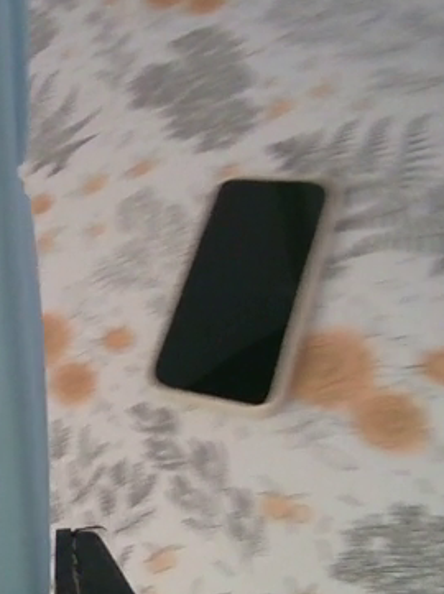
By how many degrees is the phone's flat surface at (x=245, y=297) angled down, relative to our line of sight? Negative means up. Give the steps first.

Normal (right, down, forward): (-0.24, -0.52, -0.82)
Result: -32

